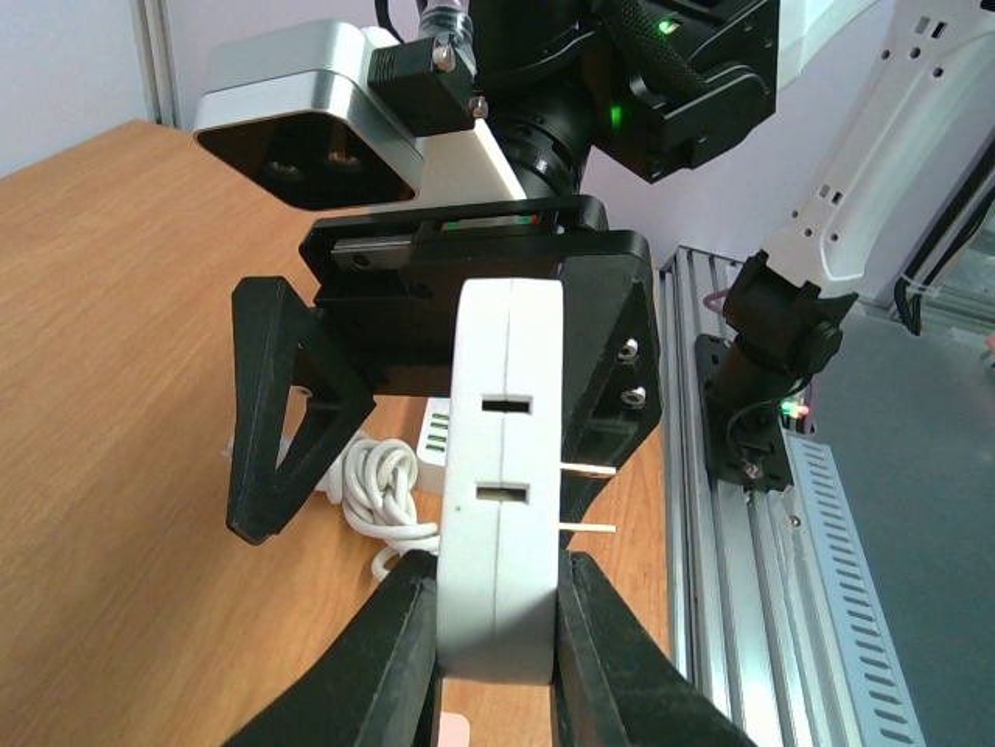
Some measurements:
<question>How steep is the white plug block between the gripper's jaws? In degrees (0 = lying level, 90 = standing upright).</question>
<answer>30°</answer>
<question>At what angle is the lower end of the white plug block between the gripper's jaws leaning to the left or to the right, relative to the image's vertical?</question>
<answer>To the left by 3°</answer>
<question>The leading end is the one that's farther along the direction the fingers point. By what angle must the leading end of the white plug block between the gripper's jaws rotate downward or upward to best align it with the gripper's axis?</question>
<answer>Turn it downward by 44°</answer>
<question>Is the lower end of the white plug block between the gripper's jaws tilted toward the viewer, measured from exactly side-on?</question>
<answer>Yes</answer>
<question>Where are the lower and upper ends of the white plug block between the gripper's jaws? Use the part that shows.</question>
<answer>(493, 681) and (512, 278)</answer>
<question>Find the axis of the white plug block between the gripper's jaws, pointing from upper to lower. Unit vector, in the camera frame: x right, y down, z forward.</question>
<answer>(-0.05, 0.94, -0.33)</answer>
